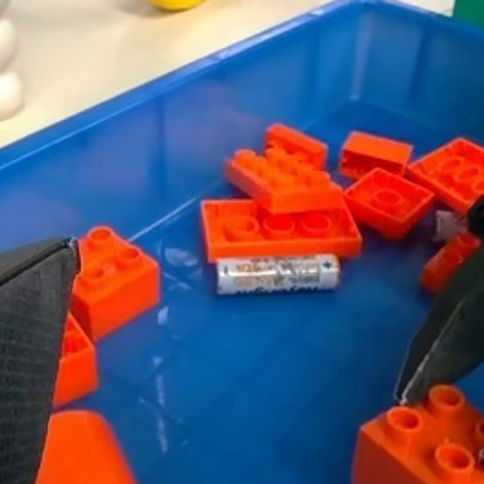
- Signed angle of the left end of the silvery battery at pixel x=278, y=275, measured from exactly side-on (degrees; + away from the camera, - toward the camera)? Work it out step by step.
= Ends: left x=216, y=277; right x=340, y=272
Axis, right to left (right, down, forward): (-0.99, 0.03, -0.17)
Result: -12
